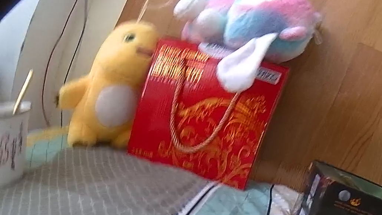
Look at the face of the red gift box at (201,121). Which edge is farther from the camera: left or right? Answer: the left edge
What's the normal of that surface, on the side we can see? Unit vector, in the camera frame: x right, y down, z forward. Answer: [-0.30, -0.02, -0.95]
